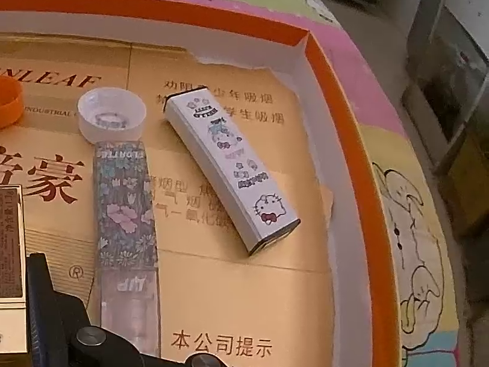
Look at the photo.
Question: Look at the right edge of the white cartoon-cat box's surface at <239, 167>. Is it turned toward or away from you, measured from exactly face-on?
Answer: away

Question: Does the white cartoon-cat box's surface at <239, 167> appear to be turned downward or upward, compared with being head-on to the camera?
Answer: up

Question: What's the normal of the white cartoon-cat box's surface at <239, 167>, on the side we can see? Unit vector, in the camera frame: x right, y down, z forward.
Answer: (0.35, -0.55, -0.76)

